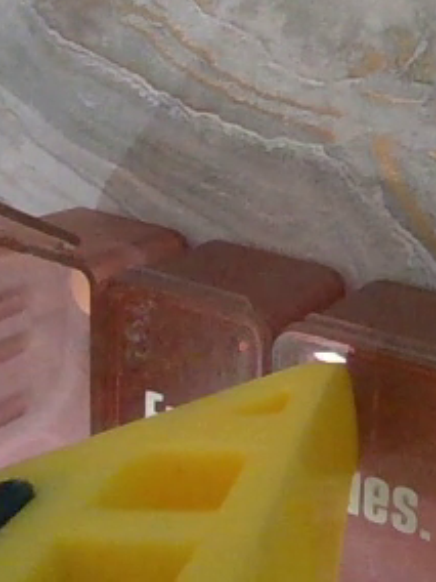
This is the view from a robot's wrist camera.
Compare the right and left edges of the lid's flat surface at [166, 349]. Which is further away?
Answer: left
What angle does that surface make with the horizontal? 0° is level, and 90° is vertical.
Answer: 2°
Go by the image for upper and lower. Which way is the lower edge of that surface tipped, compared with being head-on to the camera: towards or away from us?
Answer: away
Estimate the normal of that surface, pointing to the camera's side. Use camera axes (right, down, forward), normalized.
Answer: [-0.58, 0.30, -0.76]
